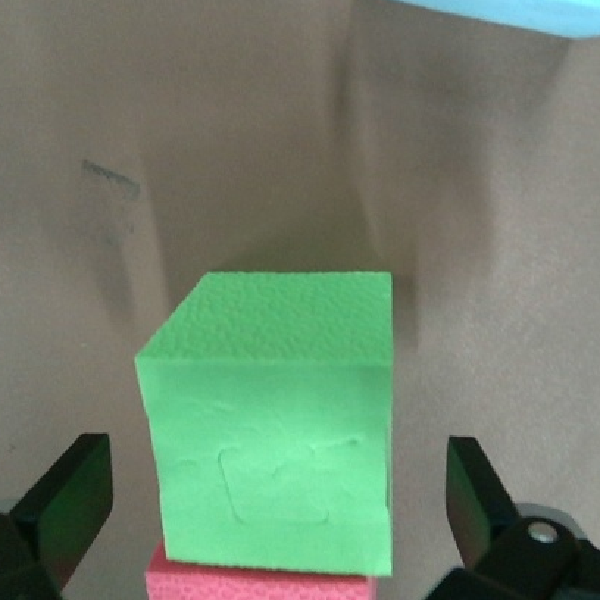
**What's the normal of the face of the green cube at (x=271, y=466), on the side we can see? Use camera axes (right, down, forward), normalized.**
(-0.13, 0.38, -0.92)

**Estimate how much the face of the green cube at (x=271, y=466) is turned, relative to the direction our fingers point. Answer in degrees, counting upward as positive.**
-13

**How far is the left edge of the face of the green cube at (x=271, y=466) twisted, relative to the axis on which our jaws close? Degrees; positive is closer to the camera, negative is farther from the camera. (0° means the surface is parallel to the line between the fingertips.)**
-6

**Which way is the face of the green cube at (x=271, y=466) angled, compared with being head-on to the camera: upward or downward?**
Down

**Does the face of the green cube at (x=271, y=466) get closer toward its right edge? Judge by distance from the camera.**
Yes

